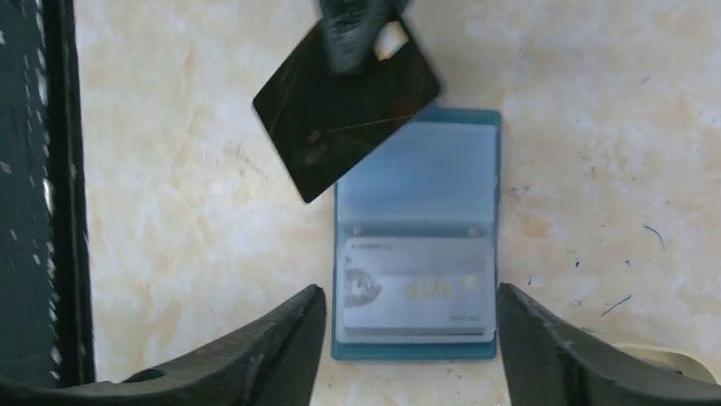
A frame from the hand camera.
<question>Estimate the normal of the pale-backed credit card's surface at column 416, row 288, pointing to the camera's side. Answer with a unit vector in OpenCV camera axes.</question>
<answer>(-0.05, -0.22, -0.98)</answer>
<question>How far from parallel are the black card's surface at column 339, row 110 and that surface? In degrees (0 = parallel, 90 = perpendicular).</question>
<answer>42 deg.</answer>
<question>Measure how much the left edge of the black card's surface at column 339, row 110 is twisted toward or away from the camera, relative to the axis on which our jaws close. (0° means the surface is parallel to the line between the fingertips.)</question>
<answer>28 deg away.</answer>
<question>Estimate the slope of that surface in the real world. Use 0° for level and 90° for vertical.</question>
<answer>38 deg.</answer>
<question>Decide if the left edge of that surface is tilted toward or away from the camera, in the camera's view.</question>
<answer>Away.</answer>
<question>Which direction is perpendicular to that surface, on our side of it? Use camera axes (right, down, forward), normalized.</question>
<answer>(-0.58, 0.22, -0.78)</answer>
